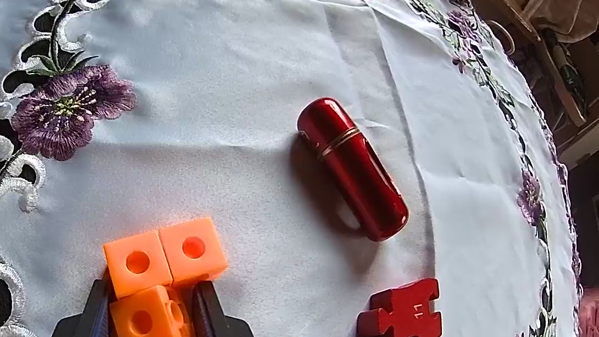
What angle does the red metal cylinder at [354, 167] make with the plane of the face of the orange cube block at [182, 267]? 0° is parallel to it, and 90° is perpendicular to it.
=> 0 degrees
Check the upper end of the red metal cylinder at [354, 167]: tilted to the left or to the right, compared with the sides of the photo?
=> left
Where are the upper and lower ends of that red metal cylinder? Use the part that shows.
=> [308, 105] and [394, 233]
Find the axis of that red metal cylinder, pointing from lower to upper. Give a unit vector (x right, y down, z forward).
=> [-0.57, -0.81, 0.13]
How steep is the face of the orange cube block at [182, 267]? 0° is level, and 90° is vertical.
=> 2 degrees
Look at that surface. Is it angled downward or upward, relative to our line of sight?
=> up
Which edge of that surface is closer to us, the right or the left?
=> left
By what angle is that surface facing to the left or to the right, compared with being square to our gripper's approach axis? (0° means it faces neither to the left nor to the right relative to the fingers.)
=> 6 degrees right
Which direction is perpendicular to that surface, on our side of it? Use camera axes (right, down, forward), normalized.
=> [0.46, -0.46, -0.76]
